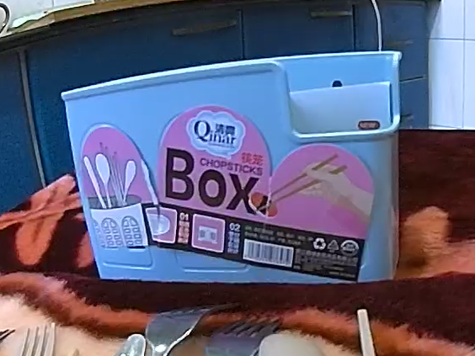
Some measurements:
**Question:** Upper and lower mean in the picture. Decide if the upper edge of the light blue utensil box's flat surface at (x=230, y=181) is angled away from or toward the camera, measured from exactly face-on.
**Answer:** Toward.

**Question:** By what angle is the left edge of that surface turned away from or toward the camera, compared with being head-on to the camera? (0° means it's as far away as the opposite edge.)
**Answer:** Away by 23°.

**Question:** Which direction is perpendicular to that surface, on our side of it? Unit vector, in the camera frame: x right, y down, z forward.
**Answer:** x=-0.37, y=0.26, z=-0.89

